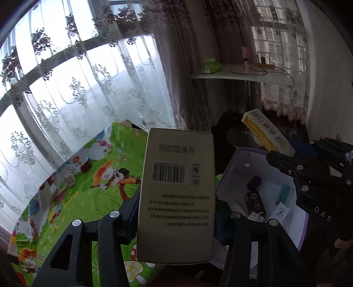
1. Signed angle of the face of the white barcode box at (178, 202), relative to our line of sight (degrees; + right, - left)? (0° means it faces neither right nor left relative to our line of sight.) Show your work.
Normal (right, down, forward): [0.12, -0.44, -0.89]
Result: 7
